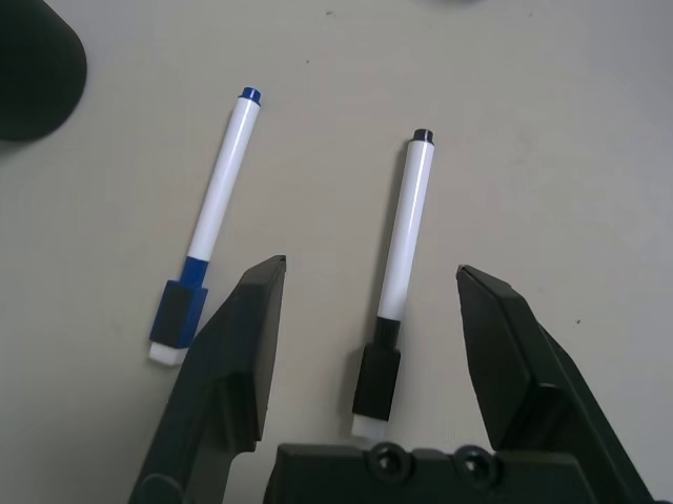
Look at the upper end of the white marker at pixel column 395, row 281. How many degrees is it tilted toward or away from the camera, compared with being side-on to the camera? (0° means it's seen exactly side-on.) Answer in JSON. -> {"direction": "away", "degrees": 7}
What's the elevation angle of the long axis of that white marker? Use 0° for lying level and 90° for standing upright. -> 3°.
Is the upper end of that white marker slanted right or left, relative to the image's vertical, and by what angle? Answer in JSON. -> {"direction": "right", "degrees": 10}
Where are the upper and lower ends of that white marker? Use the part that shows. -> column 423, row 129 and column 366, row 438
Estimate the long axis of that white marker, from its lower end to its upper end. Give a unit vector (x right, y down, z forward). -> x=0.20, y=-0.97, z=0.15
